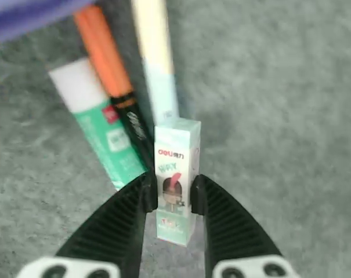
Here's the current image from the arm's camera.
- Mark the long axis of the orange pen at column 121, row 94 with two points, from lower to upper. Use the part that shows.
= column 154, row 168 and column 83, row 7
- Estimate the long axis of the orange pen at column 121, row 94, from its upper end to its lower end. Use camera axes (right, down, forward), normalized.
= [0.32, 0.86, 0.40]
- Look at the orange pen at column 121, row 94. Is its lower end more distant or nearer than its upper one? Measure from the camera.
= more distant
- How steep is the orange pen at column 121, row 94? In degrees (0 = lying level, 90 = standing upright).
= 1°
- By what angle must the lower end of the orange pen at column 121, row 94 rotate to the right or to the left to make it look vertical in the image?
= turn it 24° left
